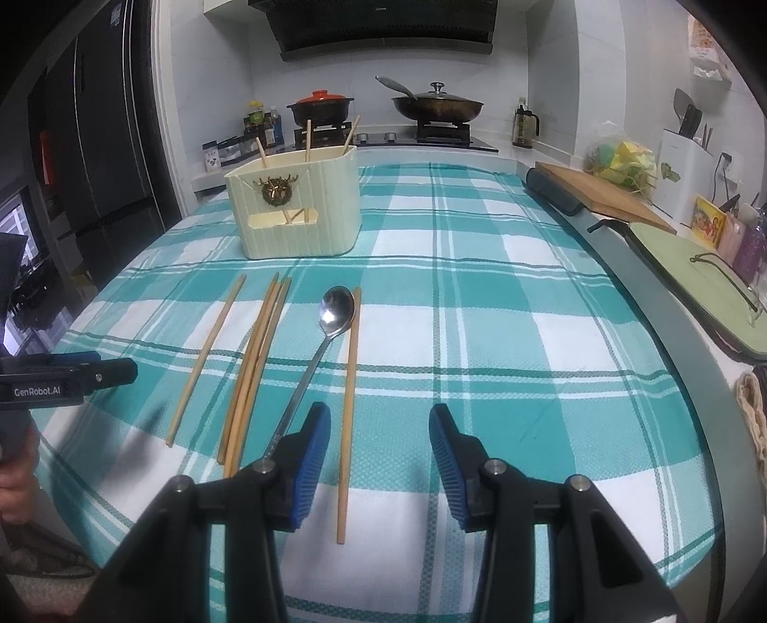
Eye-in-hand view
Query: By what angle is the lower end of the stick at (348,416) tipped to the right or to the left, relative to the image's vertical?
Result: to the left by 4°
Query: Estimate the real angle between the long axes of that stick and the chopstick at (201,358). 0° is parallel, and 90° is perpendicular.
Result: 2°
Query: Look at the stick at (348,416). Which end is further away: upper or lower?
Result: the upper end
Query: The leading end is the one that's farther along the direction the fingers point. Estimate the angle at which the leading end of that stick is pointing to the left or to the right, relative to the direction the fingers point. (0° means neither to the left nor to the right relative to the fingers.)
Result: 0°
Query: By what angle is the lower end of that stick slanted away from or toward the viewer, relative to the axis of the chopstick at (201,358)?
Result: 0°
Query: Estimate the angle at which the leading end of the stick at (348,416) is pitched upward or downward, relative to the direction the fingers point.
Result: upward by 28°
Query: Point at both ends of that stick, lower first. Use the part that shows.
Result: (340,544) and (358,286)
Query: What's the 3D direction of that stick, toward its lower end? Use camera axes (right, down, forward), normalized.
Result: (0.01, 0.63, -0.78)
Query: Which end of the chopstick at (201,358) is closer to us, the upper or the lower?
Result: the lower end
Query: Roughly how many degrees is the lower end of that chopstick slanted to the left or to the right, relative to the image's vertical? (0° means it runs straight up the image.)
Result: to the left by 24°
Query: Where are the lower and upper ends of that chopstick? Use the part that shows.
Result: (168,446) and (245,274)
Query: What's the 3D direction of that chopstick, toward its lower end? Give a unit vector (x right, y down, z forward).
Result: (0.04, 0.63, -0.77)
